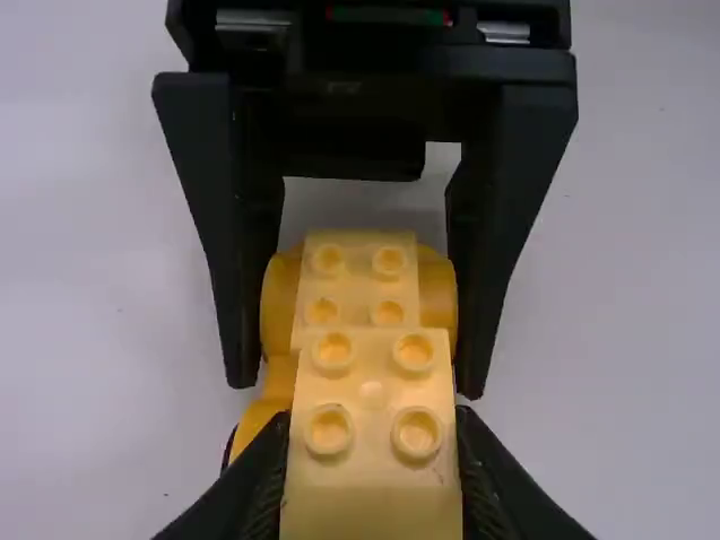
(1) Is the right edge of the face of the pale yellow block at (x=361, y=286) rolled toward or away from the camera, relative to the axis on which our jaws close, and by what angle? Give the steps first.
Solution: Normal (right, down, forward): (-0.03, -0.47, -0.88)
Line between the fingertips: (1.00, -0.01, -0.03)
Result: 0°.
